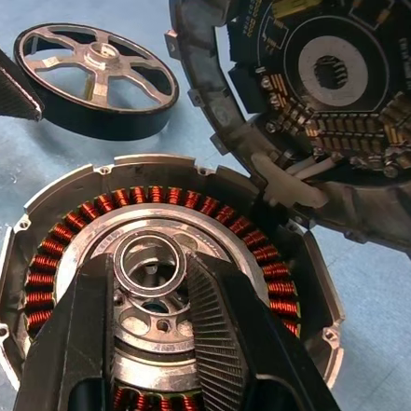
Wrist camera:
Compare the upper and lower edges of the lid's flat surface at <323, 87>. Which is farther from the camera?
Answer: lower
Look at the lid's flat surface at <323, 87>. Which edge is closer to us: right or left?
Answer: right
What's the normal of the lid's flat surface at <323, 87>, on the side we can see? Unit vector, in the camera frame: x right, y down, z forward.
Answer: (-0.73, 0.57, -0.39)
